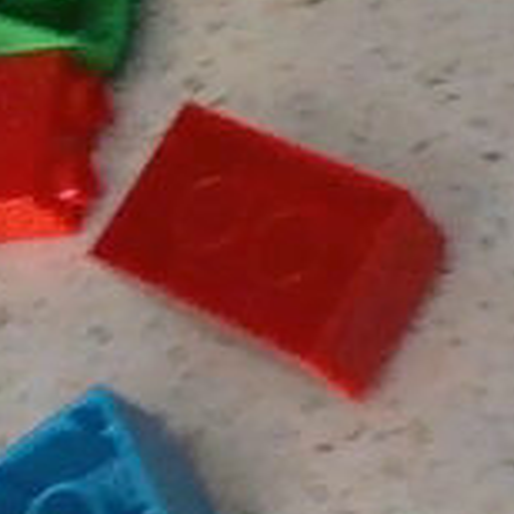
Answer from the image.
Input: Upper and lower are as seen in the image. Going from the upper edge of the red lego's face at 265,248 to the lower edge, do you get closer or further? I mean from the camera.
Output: closer
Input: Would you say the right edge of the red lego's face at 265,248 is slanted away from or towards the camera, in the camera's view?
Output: towards
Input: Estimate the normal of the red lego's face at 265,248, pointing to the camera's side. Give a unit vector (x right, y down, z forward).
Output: (-0.41, -0.43, -0.80)
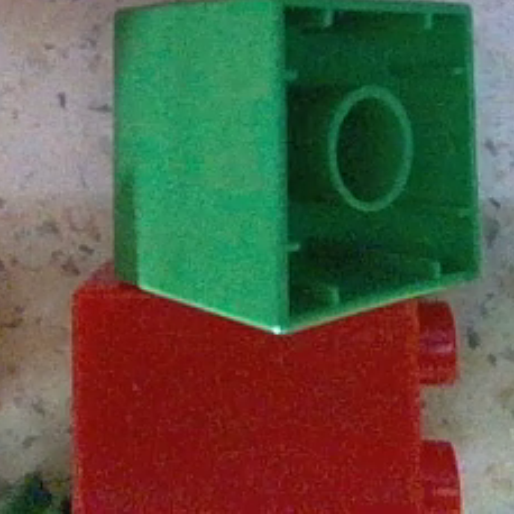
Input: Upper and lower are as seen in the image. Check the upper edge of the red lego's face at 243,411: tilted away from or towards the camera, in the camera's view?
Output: towards
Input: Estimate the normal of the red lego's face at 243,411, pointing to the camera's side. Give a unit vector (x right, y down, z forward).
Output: (-0.04, 0.24, -0.97)
